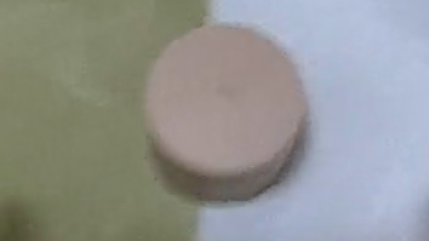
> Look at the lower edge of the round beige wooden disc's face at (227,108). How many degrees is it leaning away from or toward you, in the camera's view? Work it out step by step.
Normal (right, down, forward): x=0.00, y=-0.25, z=-0.97
Result: Toward by 16°.
